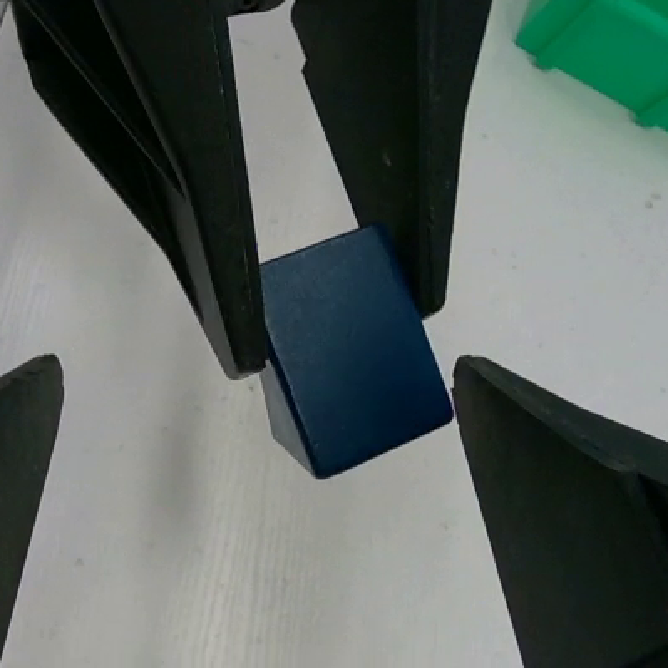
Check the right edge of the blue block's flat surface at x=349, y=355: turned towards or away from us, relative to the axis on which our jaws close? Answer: Away
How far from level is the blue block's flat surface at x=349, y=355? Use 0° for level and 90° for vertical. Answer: 12°
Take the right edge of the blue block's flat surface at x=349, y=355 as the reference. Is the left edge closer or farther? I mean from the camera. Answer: Closer
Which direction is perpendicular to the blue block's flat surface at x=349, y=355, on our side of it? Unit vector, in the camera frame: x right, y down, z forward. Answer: x=0.27, y=-0.02, z=-0.96
